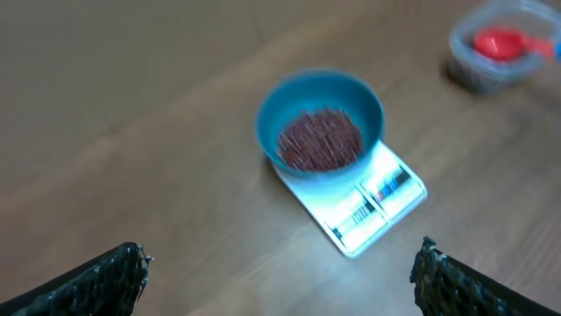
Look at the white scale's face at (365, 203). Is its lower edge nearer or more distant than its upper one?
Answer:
Nearer
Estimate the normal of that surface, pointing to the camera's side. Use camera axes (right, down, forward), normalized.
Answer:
[-0.09, -0.42, -0.90]
